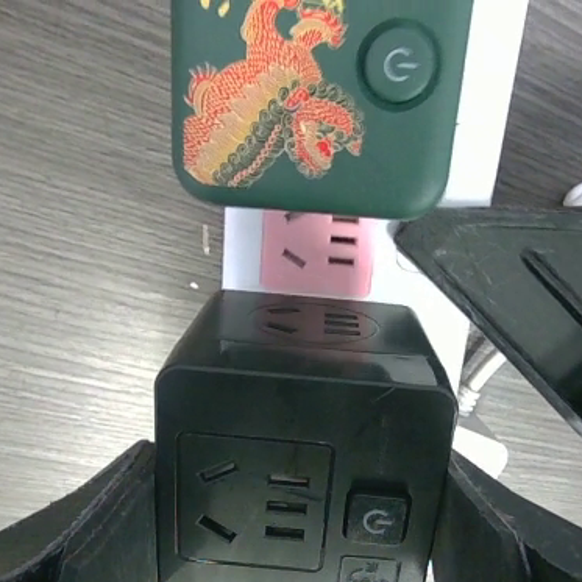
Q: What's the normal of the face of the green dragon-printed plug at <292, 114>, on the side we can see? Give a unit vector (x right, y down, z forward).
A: x=0.01, y=0.27, z=-0.96
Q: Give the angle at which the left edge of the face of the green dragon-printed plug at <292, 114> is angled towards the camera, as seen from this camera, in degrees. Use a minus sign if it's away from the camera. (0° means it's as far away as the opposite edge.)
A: 1
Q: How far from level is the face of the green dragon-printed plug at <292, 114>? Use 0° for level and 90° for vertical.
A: 12°
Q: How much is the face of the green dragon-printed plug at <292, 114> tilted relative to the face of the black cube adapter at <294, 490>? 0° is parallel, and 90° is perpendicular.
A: 6°
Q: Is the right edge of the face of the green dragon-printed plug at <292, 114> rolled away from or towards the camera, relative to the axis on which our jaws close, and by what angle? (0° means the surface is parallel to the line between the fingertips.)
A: away by 2°
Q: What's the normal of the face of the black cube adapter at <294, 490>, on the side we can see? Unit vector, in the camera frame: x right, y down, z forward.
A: x=-0.05, y=0.19, z=-0.98
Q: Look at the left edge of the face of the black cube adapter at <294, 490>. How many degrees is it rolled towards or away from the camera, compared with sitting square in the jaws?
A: away by 2°
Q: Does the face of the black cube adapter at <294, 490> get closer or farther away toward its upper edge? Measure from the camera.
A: closer
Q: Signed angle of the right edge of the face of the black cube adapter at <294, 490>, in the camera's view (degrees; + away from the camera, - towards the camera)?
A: -3
